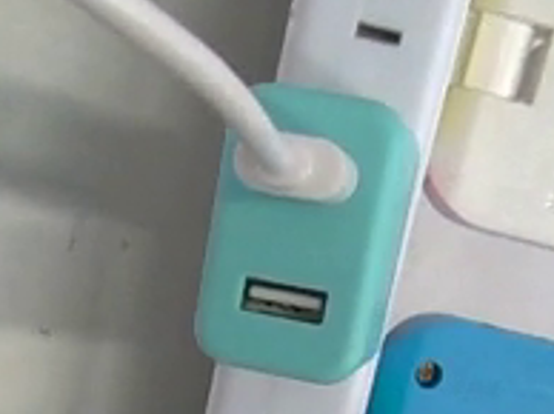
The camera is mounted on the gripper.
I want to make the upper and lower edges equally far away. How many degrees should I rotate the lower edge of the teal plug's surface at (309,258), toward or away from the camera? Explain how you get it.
Normal (right, down, forward): (-0.03, 0.03, -1.00)
Result: Turn it 4° toward the camera.

